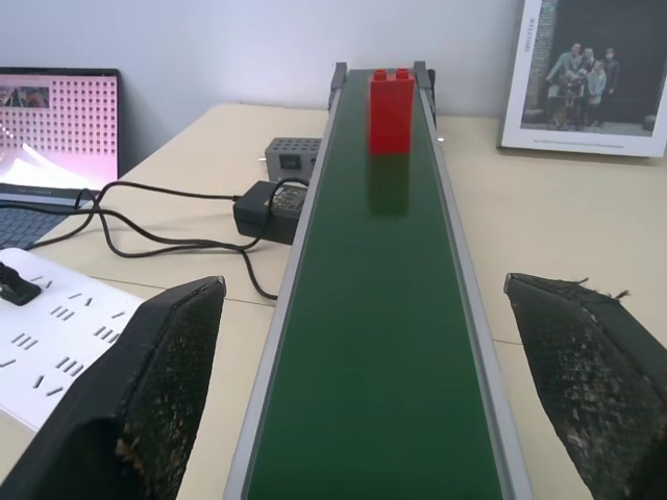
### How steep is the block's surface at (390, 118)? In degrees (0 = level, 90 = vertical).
89 degrees

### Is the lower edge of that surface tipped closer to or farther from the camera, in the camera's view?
farther

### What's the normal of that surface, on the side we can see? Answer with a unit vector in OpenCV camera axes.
[-0.04, 0.61, -0.79]

